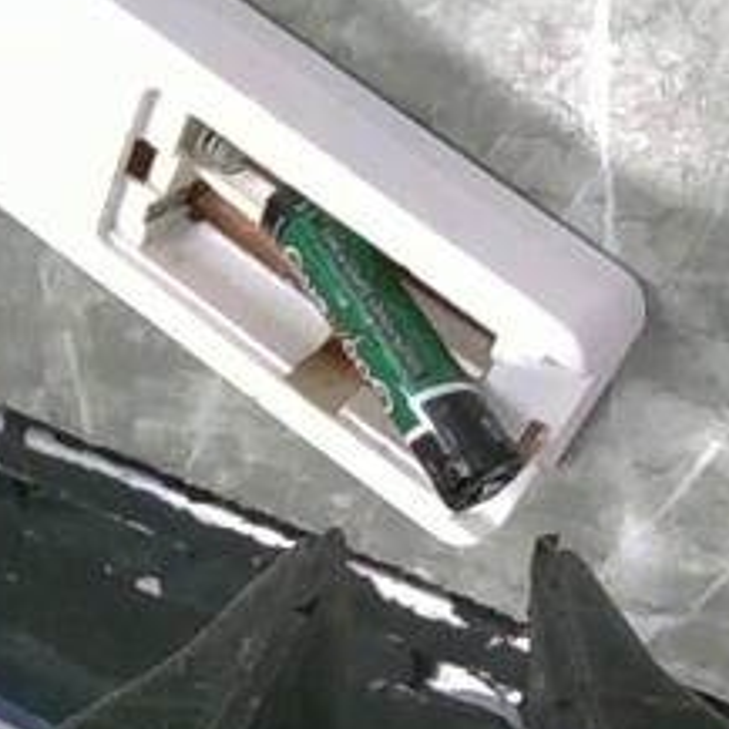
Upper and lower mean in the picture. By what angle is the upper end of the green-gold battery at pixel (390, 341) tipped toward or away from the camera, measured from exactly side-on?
19 deg away
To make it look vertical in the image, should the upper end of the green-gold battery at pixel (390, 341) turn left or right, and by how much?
Turn it 34 deg right
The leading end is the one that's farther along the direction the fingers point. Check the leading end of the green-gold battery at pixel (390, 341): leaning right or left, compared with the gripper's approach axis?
Left
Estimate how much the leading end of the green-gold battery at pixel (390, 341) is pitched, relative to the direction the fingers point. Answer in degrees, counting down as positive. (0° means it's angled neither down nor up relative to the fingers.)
-22
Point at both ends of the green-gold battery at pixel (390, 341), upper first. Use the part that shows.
(285, 187) and (494, 494)
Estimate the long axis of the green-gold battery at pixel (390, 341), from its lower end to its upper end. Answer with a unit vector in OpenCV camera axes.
(-0.53, -0.79, 0.33)
